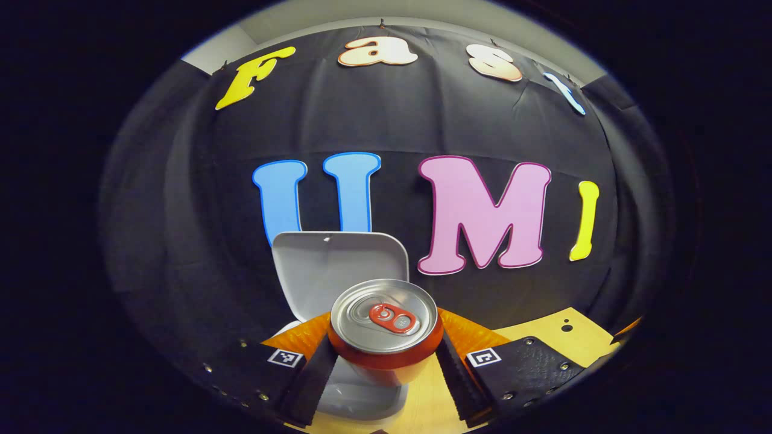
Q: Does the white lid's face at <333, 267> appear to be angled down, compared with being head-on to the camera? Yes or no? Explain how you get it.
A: Normal (right, down, forward): (-0.04, 0.17, -0.98)
Result: Yes.
